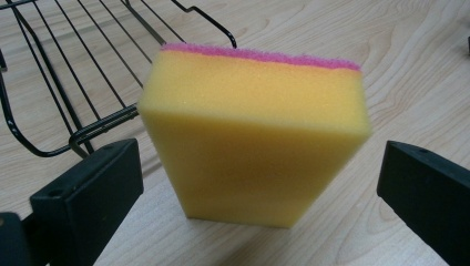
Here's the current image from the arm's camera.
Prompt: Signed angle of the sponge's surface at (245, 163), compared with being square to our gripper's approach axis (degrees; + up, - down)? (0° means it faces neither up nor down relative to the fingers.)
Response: -37

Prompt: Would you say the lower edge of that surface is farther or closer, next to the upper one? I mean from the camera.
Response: Farther

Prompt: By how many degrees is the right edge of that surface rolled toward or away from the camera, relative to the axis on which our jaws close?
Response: Toward the camera by 6°

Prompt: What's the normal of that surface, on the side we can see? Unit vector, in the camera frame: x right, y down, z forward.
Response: [-0.10, 0.81, -0.58]

